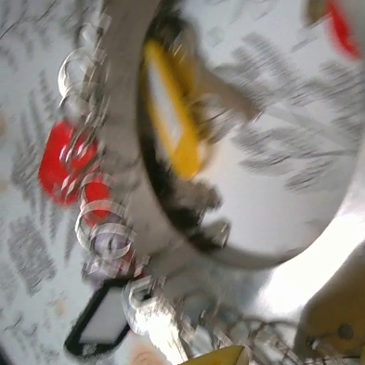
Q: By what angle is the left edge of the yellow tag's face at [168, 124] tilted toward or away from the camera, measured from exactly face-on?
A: 57 degrees away from the camera
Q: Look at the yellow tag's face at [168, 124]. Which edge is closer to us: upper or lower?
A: The upper edge
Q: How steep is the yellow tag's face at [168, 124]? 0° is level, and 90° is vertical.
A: 7 degrees
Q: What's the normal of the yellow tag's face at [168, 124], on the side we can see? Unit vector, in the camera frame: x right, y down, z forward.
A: [-0.81, 0.19, -0.55]
